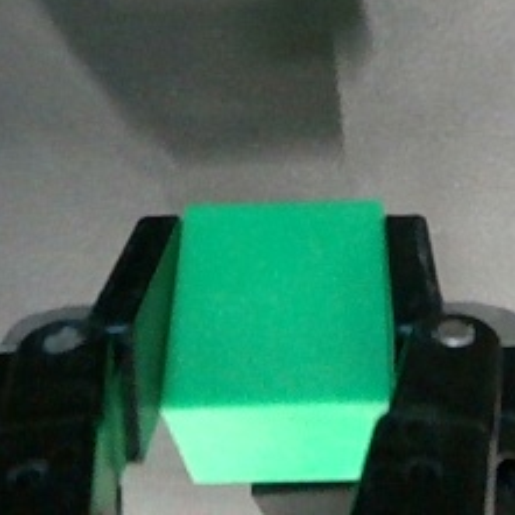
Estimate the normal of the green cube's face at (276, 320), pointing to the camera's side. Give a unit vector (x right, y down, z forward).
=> x=-0.12, y=-0.49, z=-0.86
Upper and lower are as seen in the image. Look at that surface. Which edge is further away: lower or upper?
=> the upper edge
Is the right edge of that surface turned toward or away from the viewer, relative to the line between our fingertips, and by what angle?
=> 2 deg toward the viewer
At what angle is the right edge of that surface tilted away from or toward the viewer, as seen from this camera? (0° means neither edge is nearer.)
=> 7 deg toward the viewer
